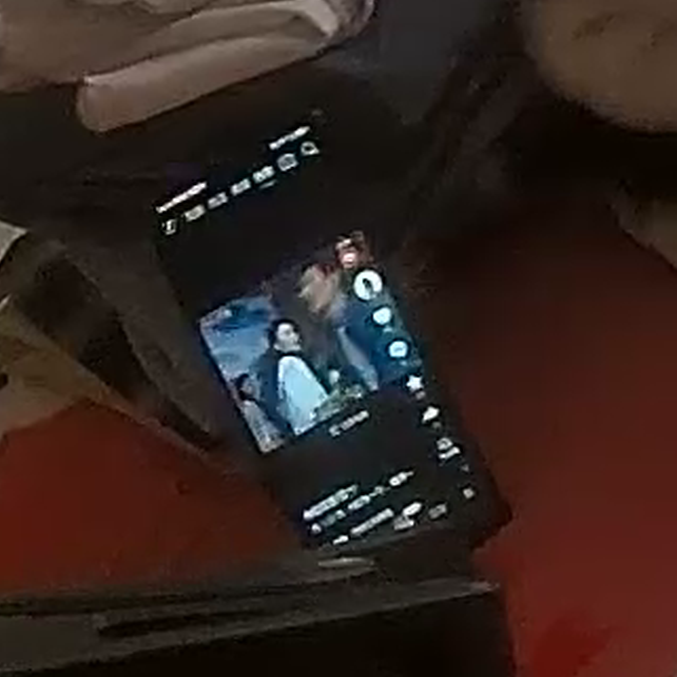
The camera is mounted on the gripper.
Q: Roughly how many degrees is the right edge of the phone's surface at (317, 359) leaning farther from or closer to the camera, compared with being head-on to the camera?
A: 1 degree closer
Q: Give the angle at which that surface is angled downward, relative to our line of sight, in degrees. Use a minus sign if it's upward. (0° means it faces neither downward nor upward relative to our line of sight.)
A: 17
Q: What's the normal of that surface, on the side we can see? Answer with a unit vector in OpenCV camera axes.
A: x=-0.01, y=0.29, z=-0.96
